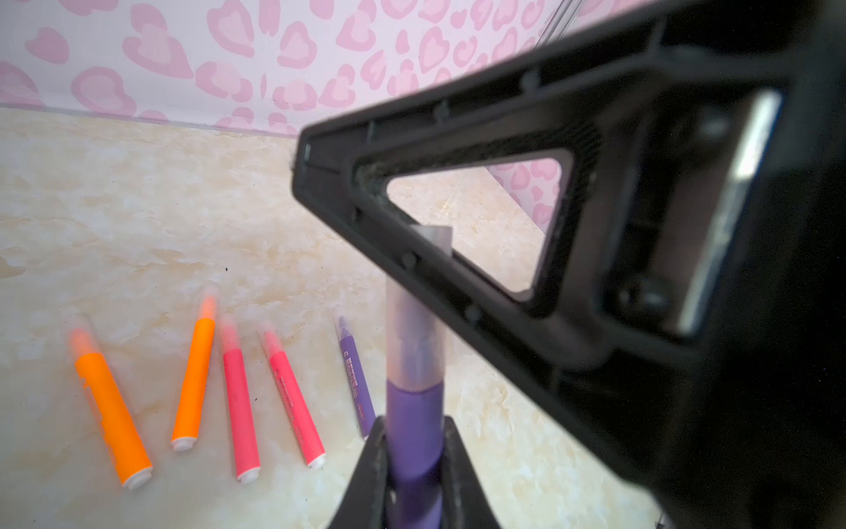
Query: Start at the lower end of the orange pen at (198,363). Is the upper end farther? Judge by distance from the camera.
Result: yes
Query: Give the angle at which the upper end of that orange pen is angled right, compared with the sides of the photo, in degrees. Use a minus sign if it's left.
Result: 10
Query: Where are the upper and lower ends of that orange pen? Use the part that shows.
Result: (211,286) and (182,450)
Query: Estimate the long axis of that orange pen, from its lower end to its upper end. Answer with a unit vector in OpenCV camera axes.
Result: x=-0.30, y=-0.72, z=0.62
